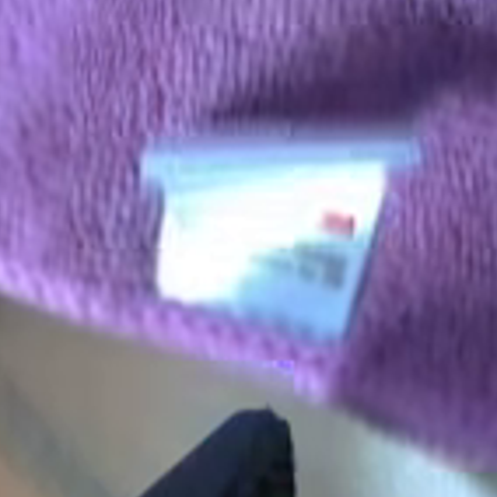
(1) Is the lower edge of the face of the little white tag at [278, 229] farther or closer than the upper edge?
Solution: Farther.
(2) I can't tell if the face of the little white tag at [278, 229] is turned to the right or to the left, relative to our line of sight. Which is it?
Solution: To the left.
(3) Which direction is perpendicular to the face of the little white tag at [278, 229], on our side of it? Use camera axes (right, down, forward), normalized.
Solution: (-0.50, 0.18, -0.85)
